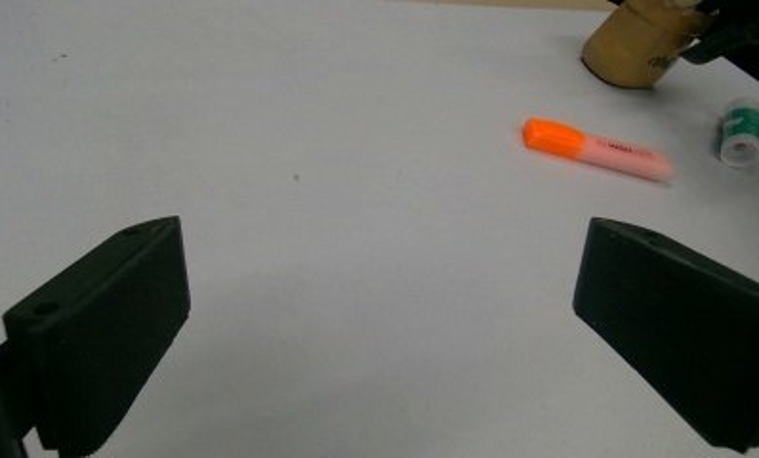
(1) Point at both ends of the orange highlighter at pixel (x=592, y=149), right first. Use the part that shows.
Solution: (x=673, y=172) and (x=521, y=129)
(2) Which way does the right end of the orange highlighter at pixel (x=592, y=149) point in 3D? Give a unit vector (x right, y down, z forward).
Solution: (0.96, 0.24, 0.14)
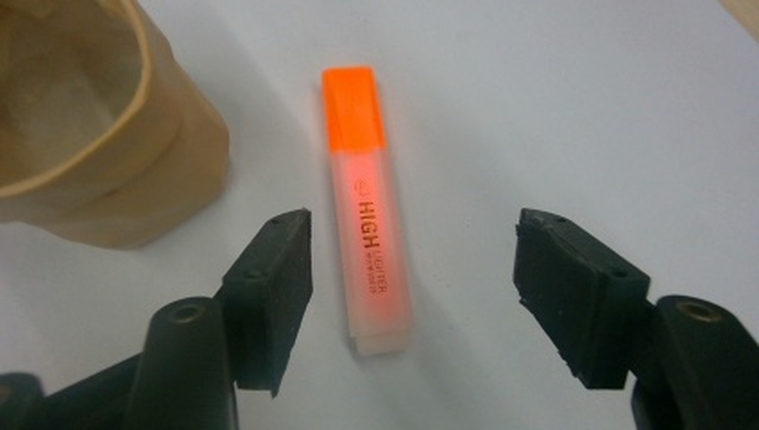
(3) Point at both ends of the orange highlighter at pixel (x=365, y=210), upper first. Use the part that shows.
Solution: (x=344, y=66) and (x=386, y=351)
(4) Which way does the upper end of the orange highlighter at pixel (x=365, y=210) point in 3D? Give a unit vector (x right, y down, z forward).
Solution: (-0.15, -0.97, 0.21)
